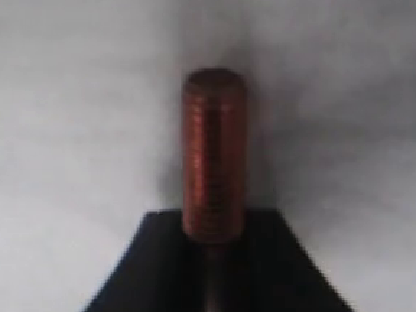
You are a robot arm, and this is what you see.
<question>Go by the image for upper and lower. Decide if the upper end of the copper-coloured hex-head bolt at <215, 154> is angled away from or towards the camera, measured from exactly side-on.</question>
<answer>Towards</answer>
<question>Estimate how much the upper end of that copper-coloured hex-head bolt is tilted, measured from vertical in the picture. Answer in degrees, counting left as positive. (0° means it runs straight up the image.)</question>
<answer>1</answer>
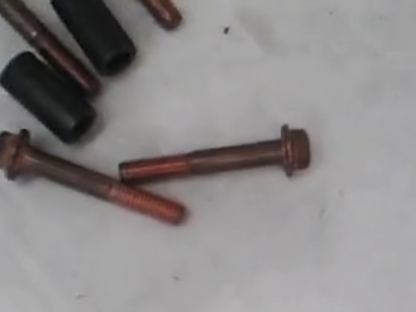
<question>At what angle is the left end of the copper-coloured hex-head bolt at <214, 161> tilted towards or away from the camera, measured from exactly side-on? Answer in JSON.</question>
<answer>{"direction": "none", "degrees": 0}</answer>
